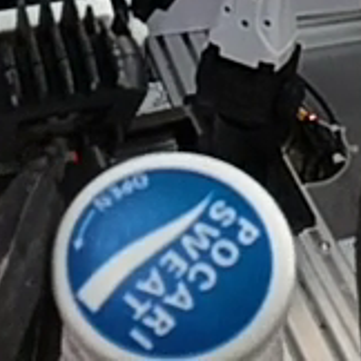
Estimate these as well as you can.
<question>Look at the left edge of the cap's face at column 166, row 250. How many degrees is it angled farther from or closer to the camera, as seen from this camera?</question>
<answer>4 deg farther from the camera</answer>
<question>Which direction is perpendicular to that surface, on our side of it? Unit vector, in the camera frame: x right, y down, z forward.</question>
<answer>(-0.04, -0.15, -0.99)</answer>
